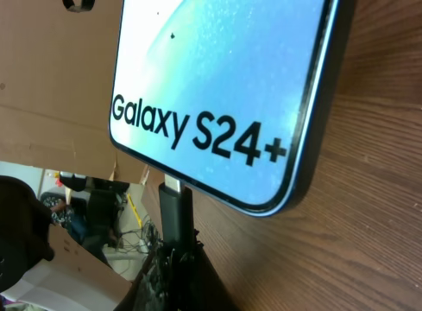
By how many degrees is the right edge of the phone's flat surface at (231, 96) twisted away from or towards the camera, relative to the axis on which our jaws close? towards the camera by 46°
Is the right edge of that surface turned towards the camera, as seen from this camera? yes
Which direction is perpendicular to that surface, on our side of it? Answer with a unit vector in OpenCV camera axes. x=-0.65, y=-0.03, z=-0.76
